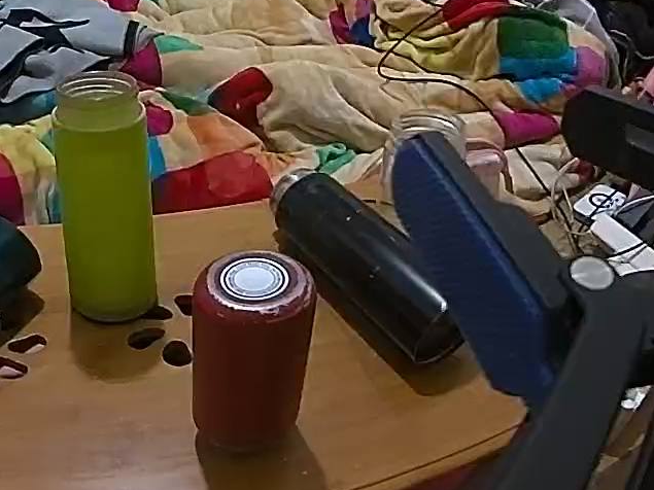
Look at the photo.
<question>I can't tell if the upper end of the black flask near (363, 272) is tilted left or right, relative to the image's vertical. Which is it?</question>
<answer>left</answer>
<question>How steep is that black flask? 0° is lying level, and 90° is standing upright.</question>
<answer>6 deg</answer>
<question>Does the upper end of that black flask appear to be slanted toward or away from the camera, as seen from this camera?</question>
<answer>away</answer>
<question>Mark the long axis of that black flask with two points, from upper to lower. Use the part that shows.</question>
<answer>(285, 177) and (439, 364)</answer>
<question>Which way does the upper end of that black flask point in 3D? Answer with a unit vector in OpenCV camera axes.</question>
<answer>x=-0.50, y=-0.63, z=0.60</answer>
